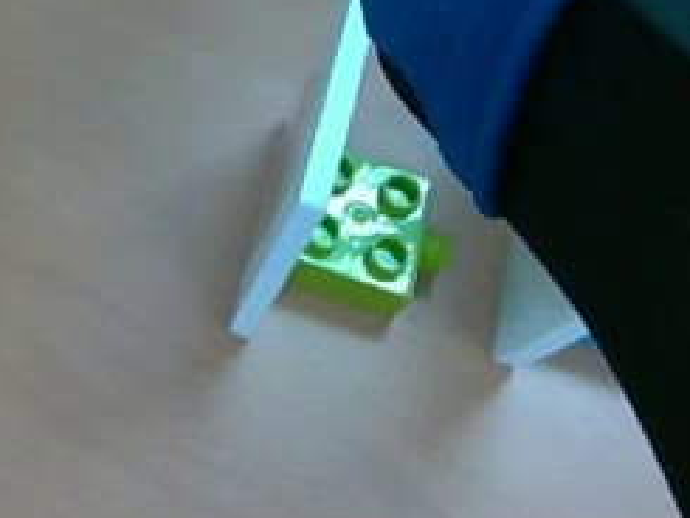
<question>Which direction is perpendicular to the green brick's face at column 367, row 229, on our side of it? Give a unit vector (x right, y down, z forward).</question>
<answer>(0.14, -0.23, -0.96)</answer>
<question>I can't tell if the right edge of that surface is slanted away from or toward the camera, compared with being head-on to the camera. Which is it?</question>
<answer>away from the camera</answer>
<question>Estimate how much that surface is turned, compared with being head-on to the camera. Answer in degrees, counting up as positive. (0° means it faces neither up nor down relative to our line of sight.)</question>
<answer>15</answer>
